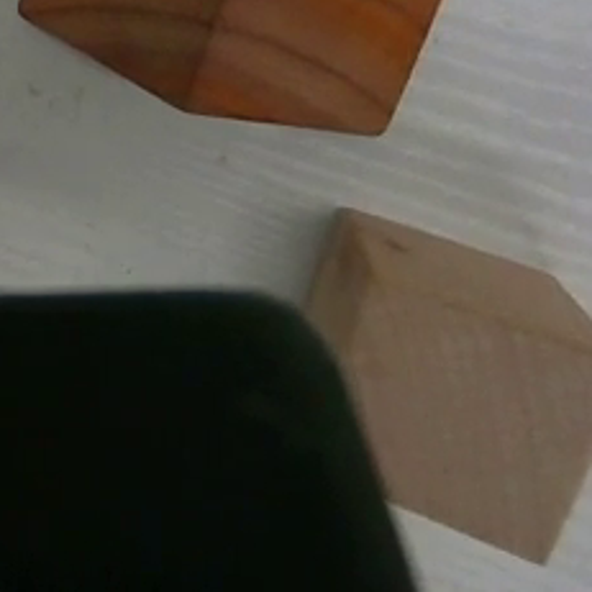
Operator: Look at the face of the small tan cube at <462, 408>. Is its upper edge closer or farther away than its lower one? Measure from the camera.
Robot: closer
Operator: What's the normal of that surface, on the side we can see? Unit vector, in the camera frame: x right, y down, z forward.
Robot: x=0.02, y=0.36, z=-0.93
